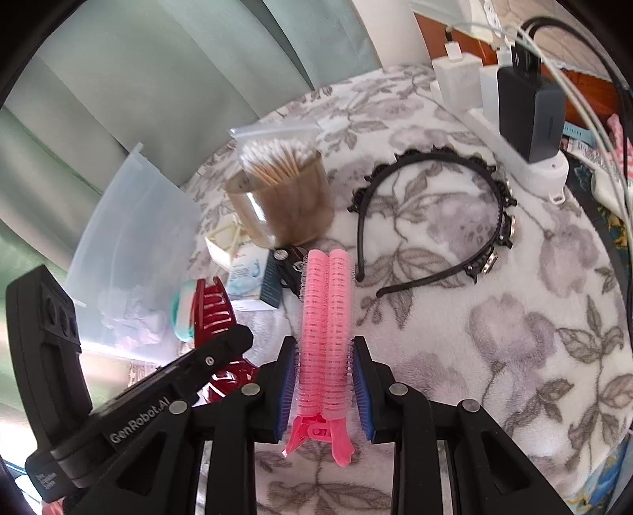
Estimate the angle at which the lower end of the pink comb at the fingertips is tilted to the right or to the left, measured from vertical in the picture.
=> To the left by 3 degrees
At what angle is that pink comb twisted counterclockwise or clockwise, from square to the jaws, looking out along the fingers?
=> Clockwise by 4 degrees
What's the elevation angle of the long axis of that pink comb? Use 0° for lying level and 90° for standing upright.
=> 3 degrees
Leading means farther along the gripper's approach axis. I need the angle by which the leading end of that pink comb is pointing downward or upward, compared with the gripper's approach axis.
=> Upward by 55 degrees
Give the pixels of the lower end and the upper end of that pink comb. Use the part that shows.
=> (317, 465) and (329, 248)
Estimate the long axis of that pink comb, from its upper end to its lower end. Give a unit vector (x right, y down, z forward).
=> (-0.06, 0.90, -0.42)
